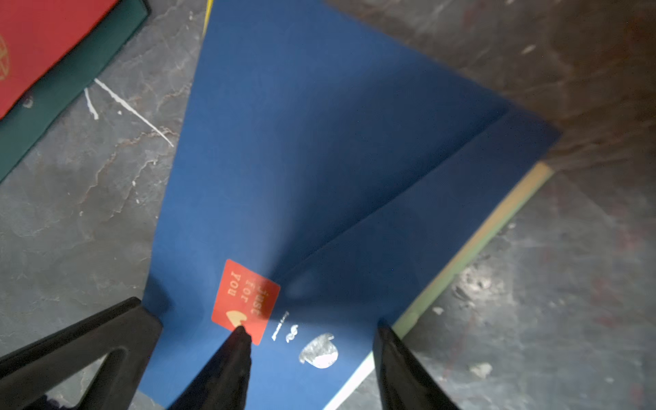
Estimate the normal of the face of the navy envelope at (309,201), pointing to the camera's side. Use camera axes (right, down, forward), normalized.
x=-0.30, y=0.23, z=-0.92
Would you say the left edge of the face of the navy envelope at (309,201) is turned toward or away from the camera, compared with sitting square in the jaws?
Away.
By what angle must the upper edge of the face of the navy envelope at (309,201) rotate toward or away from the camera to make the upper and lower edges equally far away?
Turn it 14 degrees away from the camera.
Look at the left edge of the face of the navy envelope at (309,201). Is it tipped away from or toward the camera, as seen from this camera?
Away.
